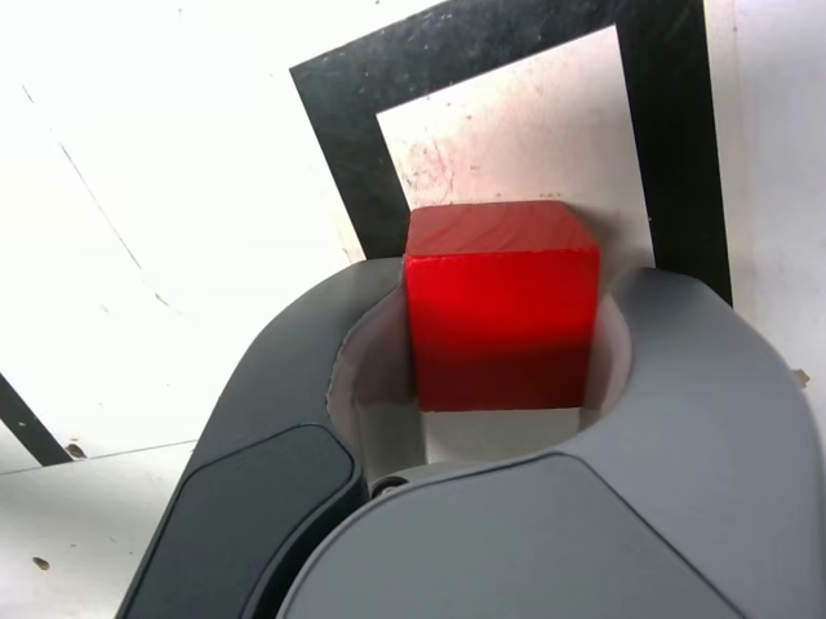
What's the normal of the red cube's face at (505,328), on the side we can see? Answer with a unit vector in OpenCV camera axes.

[-0.08, 0.36, -0.93]

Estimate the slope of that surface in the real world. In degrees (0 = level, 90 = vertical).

8 degrees

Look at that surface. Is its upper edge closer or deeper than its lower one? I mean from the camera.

closer

